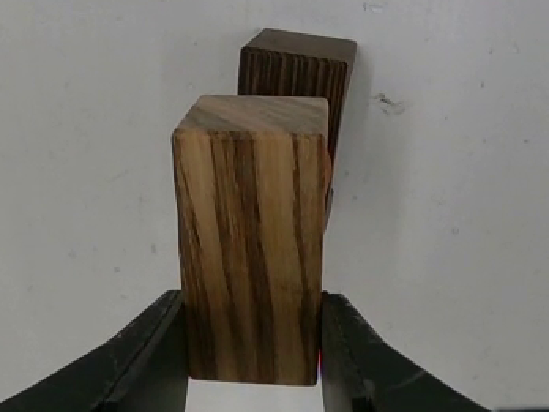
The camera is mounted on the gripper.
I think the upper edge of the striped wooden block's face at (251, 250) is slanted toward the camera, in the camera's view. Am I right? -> yes
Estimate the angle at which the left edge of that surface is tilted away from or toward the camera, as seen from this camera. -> away from the camera by 7 degrees
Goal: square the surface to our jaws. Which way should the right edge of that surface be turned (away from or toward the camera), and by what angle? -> turn it away from the camera by 4 degrees
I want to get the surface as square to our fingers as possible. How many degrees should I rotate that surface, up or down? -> turn it down by 24 degrees
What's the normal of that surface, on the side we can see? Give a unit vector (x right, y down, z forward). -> (-0.07, 0.40, -0.91)
